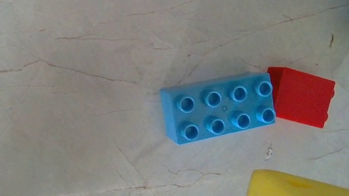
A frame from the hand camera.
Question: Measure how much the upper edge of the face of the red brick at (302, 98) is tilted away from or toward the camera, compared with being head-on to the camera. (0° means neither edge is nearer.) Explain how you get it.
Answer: Normal (right, down, forward): x=0.35, y=0.10, z=-0.93
Result: Toward the camera by 7°.

